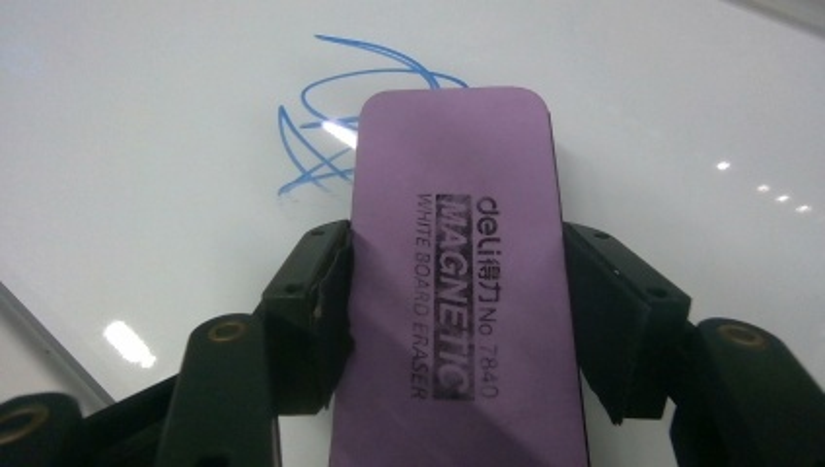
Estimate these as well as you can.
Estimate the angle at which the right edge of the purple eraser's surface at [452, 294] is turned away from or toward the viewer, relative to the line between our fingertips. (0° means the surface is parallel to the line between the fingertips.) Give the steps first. Normal (right, down, forward): (-0.08, -0.29, -0.95)
Line between the fingertips: (1.00, 0.01, 0.01)
Result: 5 degrees toward.
